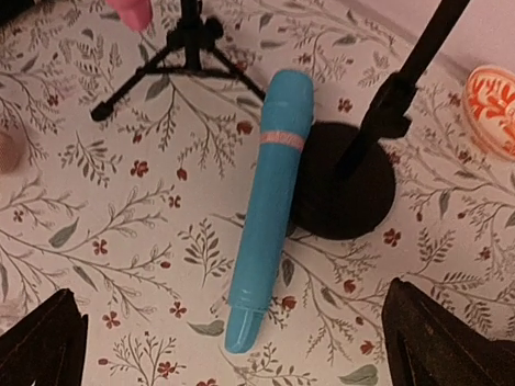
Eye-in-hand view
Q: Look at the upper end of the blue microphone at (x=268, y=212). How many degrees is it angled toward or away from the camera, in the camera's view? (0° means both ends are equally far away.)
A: away by 10 degrees
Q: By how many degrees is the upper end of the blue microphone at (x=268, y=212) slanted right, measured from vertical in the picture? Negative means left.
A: 11
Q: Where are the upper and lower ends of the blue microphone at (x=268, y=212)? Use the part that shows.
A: (x=293, y=70) and (x=237, y=353)
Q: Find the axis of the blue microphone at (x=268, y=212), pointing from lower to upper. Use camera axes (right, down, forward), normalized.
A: x=0.19, y=-0.96, z=0.19
